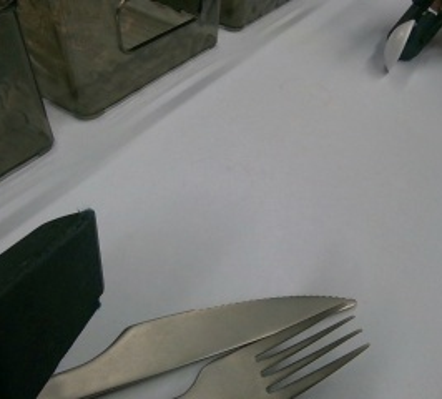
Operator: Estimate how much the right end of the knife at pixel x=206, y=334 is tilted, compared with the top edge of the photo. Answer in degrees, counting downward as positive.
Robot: -17
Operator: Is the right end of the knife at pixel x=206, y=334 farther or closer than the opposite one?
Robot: farther
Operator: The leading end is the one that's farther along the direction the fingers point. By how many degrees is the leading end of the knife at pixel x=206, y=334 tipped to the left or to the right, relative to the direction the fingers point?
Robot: 69° right
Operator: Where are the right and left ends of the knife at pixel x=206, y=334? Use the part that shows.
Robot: x=350, y=290 and x=37, y=386
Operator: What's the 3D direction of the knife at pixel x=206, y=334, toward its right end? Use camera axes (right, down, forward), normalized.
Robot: x=0.95, y=-0.19, z=0.25
